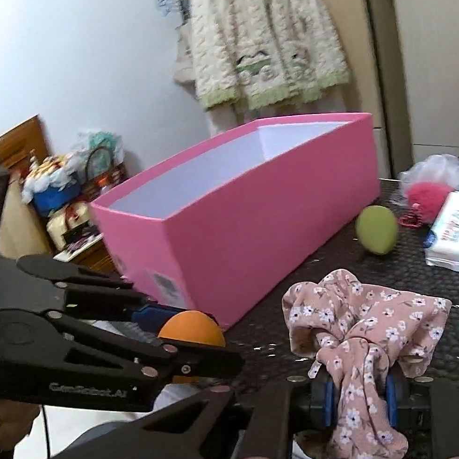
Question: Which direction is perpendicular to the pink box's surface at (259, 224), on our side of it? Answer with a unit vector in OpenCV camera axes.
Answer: (0.62, 0.14, -0.77)

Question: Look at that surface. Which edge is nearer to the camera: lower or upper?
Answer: The upper edge.

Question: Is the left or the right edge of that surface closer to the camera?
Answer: The left edge.

